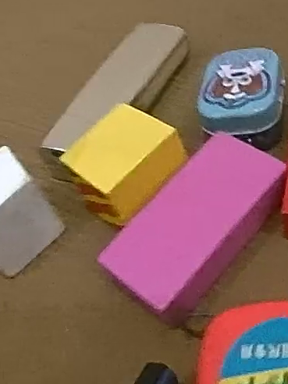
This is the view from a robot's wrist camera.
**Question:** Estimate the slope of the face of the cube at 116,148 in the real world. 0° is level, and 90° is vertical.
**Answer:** 3°

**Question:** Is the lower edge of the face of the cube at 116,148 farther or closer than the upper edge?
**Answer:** Closer

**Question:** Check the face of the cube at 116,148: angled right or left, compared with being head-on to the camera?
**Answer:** Left

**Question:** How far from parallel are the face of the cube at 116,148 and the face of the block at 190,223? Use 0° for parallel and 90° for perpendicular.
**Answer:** 1°

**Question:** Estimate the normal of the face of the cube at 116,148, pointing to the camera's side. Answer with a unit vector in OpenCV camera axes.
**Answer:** [-0.34, -0.57, -0.74]

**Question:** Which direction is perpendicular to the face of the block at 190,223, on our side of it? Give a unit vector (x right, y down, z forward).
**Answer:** [-0.33, -0.58, -0.74]

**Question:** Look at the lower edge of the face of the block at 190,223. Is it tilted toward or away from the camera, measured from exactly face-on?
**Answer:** Toward

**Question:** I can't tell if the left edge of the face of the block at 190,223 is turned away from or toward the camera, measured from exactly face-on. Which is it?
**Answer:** Away

